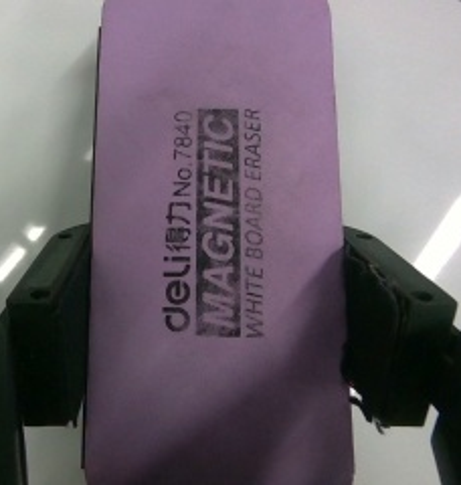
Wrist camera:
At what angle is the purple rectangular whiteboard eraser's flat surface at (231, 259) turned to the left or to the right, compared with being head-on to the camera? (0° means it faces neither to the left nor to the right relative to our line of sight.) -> right by 8 degrees
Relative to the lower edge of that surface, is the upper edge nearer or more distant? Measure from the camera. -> more distant
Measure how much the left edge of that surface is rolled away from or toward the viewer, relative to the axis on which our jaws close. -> away by 1 degree
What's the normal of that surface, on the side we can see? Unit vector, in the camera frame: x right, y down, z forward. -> [0.13, -0.18, -0.98]
